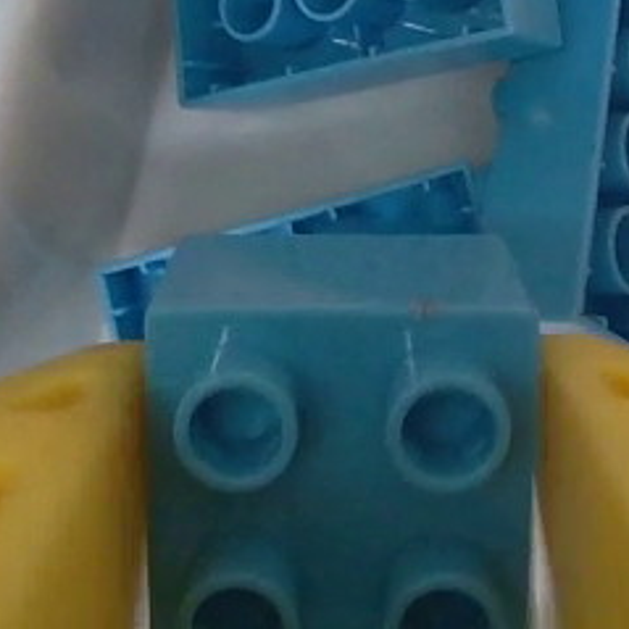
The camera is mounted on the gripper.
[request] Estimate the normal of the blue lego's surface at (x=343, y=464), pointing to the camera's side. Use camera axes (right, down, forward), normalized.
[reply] x=-0.01, y=0.34, z=-0.94
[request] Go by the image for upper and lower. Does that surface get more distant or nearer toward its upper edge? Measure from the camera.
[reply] Nearer.
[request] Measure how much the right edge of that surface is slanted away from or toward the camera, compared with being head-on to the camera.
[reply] 1° away.
